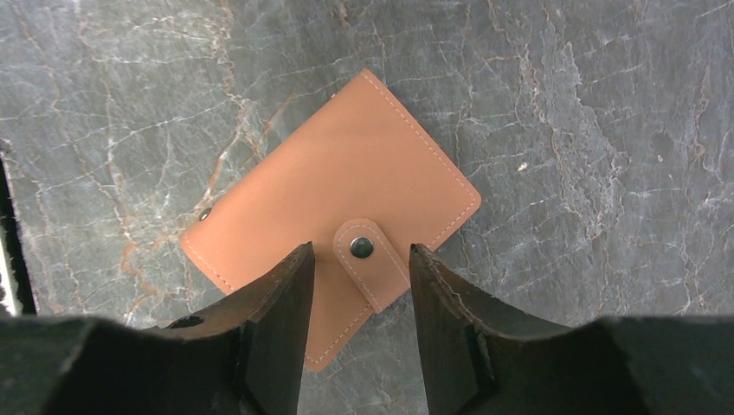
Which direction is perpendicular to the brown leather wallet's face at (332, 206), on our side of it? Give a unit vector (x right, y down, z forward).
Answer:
(0.09, 0.10, -0.99)
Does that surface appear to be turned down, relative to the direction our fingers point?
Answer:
no
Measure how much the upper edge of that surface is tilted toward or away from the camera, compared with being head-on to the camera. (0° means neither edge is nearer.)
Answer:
toward the camera by 5°
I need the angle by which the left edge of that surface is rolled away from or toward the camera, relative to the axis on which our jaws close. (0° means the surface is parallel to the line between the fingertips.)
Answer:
toward the camera by 5°
